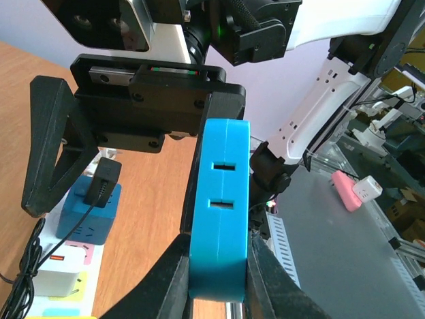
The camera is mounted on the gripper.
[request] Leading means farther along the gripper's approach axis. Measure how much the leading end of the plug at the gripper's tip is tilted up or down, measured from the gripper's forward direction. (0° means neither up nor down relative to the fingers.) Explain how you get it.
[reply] Ends: upper (228,119); lower (214,300)
Axis, lower to upper (right, down, forward): x=0.09, y=-0.90, z=0.42
Fingers: x=0.03, y=-0.46, z=0.89
Result: 38° up
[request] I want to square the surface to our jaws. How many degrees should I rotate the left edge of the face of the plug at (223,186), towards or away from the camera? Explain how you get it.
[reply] Normal (right, down, forward): x=-0.01, y=-0.44, z=-0.90
Line between the fingertips: x=1.00, y=0.01, z=-0.03
Result: 0°
